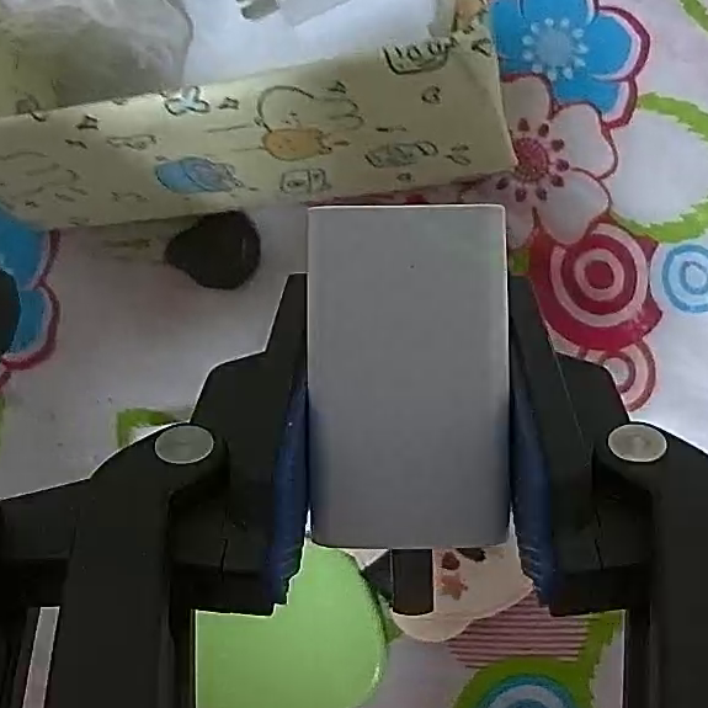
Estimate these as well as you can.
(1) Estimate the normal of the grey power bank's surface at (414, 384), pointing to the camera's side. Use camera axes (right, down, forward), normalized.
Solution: x=-0.09, y=0.07, z=-0.99
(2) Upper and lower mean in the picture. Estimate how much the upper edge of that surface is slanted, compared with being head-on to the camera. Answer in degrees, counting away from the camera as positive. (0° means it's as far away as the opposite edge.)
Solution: -7
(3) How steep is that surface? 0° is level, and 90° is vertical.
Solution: 13°
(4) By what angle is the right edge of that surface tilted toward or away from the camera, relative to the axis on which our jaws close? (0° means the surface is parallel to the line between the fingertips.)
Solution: toward by 1°
